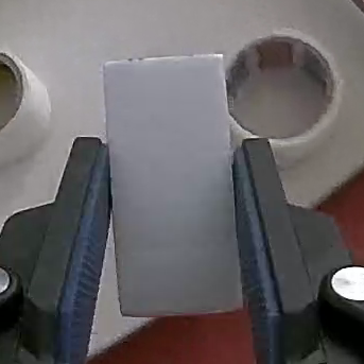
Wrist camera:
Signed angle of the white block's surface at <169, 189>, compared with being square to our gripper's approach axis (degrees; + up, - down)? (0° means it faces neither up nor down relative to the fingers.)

29

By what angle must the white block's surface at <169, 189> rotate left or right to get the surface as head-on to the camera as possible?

turn it 1 degree right

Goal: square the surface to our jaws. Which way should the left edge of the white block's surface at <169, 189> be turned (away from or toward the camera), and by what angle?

turn it 1 degree toward the camera

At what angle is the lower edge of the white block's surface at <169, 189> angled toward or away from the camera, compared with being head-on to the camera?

3 degrees away

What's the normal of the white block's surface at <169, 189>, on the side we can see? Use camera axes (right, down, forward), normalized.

[0.00, 0.04, -1.00]

